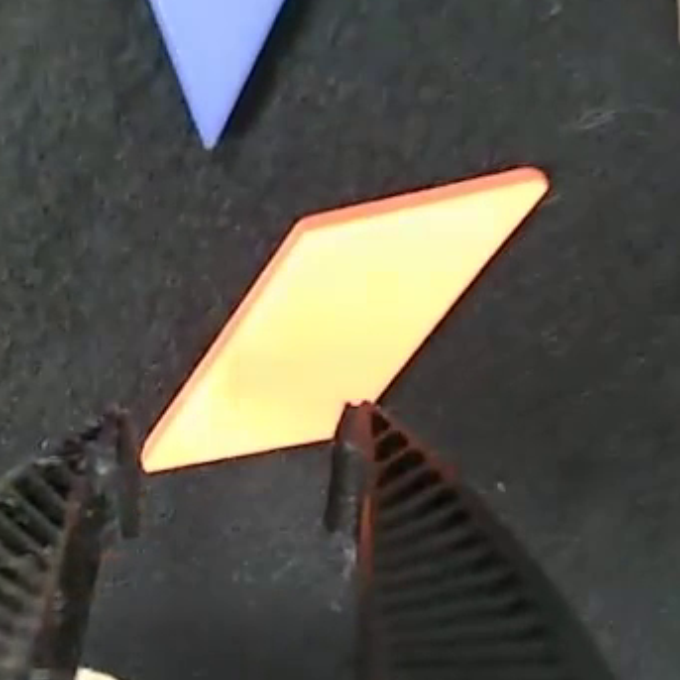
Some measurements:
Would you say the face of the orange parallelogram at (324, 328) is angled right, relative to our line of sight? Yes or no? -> Yes
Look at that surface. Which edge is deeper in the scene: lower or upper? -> Lower
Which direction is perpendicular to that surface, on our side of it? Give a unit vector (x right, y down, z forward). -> (0.19, 0.47, -0.86)
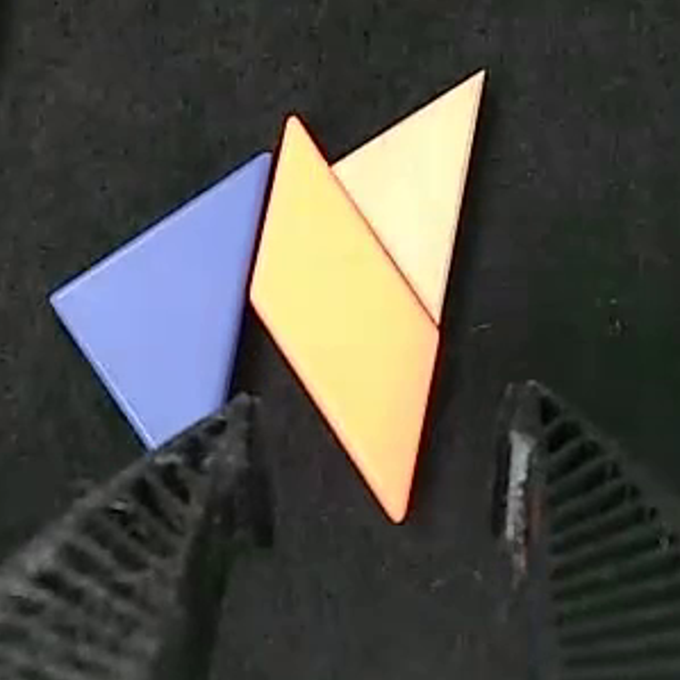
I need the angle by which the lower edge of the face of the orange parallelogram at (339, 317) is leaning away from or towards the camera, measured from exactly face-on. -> Towards by 5°
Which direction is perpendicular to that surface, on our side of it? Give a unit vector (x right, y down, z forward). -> (0.05, -0.07, -1.00)
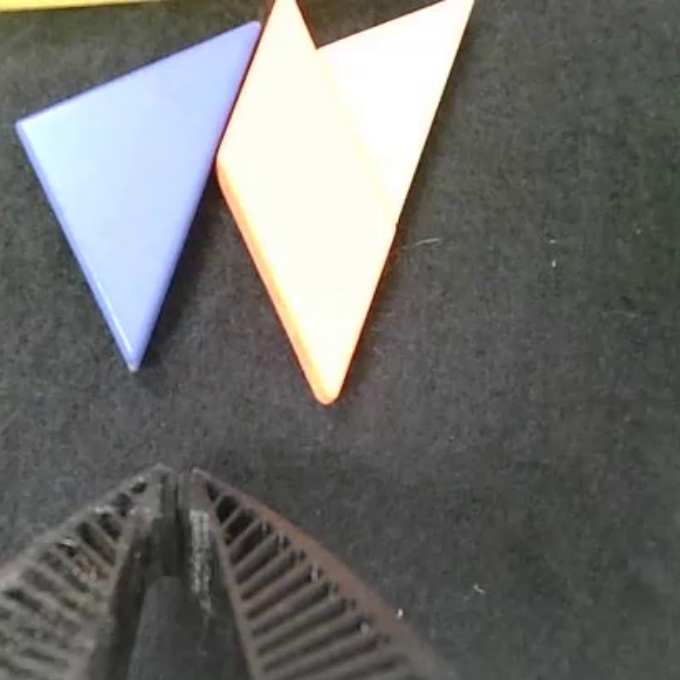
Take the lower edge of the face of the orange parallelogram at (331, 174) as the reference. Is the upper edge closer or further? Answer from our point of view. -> Further
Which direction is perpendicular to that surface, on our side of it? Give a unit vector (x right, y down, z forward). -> (0.32, -0.11, -0.94)
